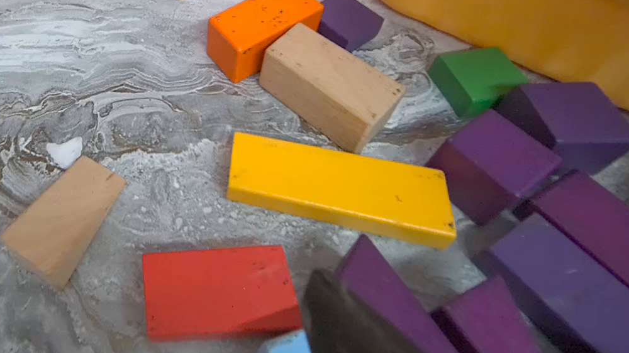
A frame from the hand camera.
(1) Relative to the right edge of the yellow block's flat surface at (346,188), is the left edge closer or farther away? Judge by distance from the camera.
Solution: closer
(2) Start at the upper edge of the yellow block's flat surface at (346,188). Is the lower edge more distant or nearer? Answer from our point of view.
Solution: nearer
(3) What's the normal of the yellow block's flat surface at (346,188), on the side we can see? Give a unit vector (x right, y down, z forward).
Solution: (0.24, -0.43, -0.87)
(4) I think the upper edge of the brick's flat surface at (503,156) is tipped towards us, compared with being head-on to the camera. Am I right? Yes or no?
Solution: no
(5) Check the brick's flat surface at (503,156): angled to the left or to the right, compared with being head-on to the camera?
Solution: to the right
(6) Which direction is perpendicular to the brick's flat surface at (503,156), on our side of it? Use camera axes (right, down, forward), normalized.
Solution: (0.24, -0.41, -0.88)
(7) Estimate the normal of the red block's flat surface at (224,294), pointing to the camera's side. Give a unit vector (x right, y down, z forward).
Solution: (0.24, -0.44, -0.87)
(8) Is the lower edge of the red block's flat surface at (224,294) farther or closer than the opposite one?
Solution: closer
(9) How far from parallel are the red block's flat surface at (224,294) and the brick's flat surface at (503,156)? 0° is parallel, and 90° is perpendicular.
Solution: 2 degrees
